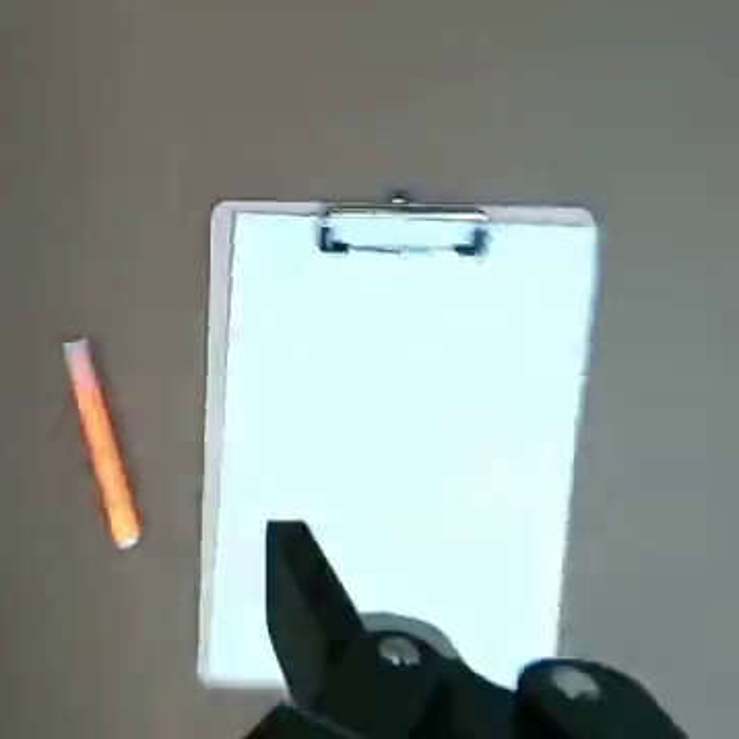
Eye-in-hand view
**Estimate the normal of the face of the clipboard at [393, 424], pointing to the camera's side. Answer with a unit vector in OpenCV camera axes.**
(0.26, 0.25, -0.93)

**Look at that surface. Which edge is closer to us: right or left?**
The left edge

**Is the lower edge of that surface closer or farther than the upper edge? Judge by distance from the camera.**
Farther

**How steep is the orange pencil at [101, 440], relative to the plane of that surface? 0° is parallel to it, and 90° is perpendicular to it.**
3 degrees

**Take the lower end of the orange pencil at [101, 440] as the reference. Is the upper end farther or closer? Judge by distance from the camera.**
Closer

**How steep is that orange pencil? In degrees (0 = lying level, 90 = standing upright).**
2 degrees

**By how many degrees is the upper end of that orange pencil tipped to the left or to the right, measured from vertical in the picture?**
15 degrees to the left

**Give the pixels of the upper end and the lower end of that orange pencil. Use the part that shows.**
[73, 339] and [130, 546]

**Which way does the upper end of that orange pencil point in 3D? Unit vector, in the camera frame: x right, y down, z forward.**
(-0.21, -0.94, -0.26)

